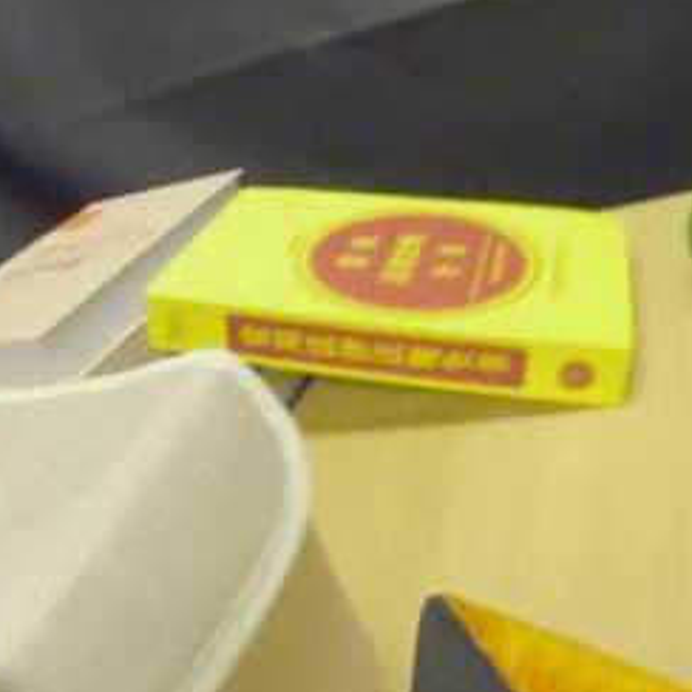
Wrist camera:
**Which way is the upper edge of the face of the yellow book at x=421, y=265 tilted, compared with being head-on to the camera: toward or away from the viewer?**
Away from the viewer

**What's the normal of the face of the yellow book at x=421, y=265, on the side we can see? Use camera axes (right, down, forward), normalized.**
(-0.03, -0.82, -0.57)

